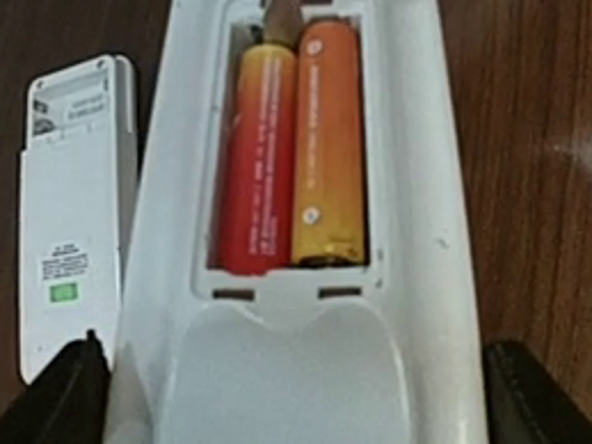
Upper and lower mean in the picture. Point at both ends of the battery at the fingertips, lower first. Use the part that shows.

(331, 266) and (326, 21)

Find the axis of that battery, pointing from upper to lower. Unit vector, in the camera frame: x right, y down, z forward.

(-0.01, 0.90, -0.44)

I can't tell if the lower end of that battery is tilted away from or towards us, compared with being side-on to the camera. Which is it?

Towards

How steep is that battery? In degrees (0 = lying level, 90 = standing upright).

15 deg

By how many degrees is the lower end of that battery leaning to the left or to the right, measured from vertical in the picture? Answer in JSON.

{"direction": "right", "degrees": 1}

